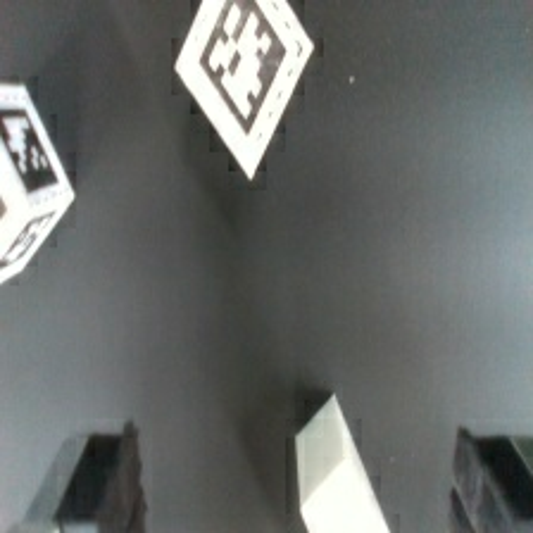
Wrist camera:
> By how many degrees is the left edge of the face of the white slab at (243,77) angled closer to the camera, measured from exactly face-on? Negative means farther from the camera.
-4
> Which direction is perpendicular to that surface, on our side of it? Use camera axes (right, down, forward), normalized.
(-0.02, 0.20, -0.98)
